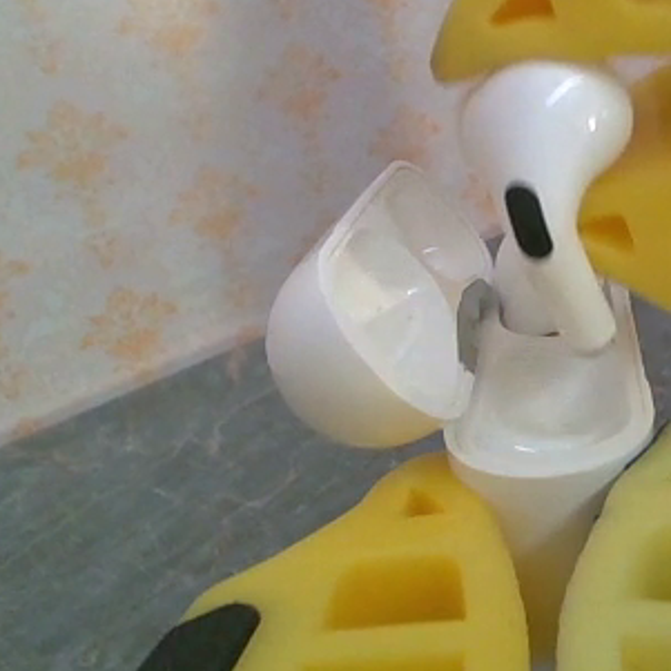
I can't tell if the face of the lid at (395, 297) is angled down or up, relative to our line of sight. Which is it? up
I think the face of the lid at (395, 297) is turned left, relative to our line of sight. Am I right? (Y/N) N
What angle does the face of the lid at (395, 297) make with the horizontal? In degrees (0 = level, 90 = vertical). 50 deg
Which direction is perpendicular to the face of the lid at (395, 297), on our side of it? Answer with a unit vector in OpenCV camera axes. (0.64, -0.57, -0.52)
